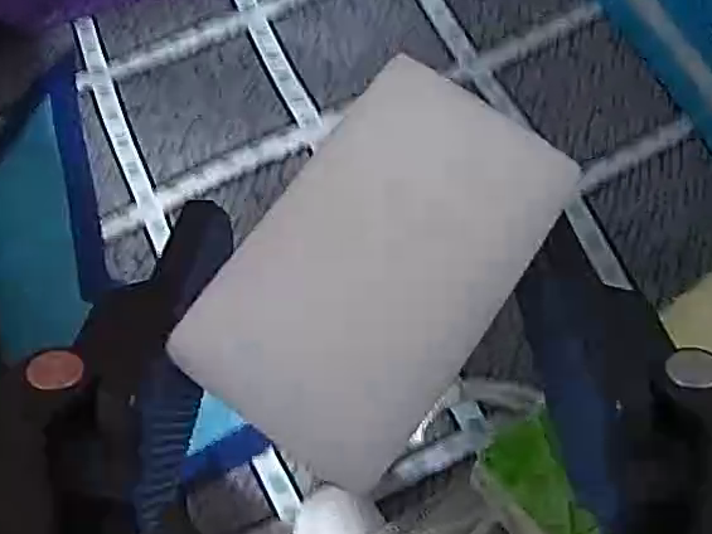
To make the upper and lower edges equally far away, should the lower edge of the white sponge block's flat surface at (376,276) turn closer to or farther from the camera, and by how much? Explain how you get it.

Normal (right, down, forward): x=0.05, y=-0.18, z=-0.98
Result: turn it 10 degrees farther from the camera

